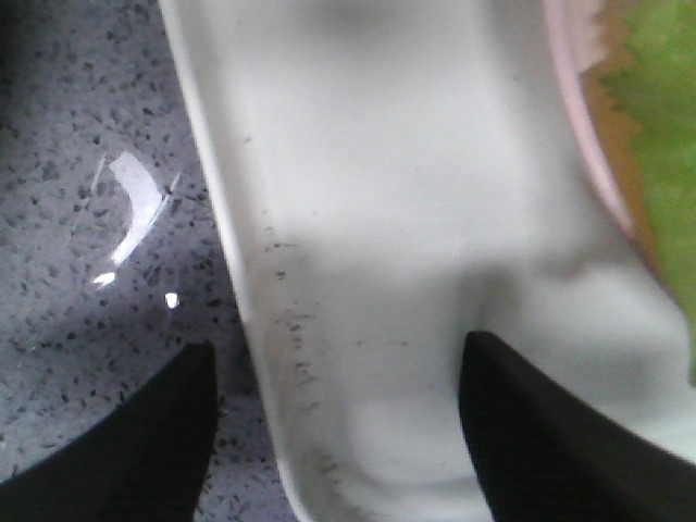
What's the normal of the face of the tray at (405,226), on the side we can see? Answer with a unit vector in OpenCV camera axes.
[-0.02, 0.16, -0.99]
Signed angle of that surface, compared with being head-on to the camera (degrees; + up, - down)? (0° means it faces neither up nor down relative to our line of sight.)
-5
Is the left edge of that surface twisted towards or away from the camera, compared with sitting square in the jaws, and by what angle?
4 degrees away
